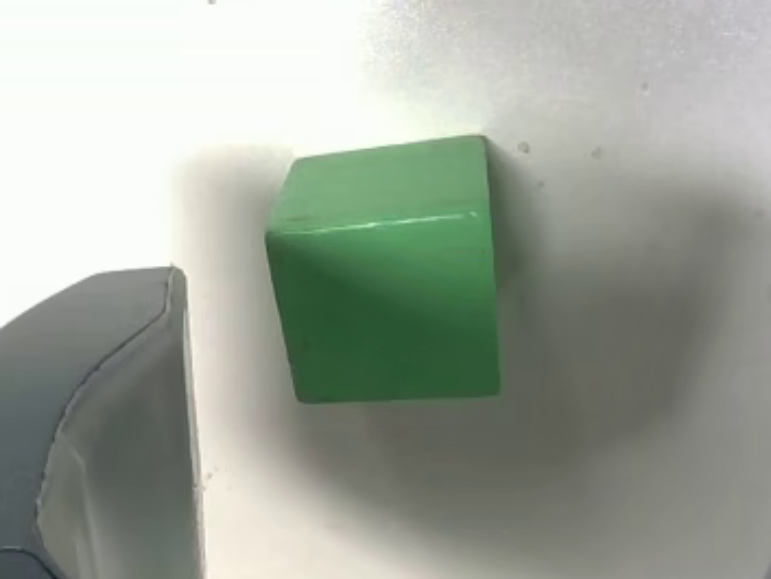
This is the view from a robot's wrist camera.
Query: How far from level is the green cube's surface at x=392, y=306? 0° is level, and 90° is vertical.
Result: 2 degrees
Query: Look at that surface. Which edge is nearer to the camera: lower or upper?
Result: the upper edge
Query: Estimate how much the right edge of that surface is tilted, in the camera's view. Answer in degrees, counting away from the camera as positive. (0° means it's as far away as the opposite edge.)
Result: -3
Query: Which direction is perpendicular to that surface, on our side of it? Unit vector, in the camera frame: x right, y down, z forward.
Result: [-0.05, 0.44, -0.90]
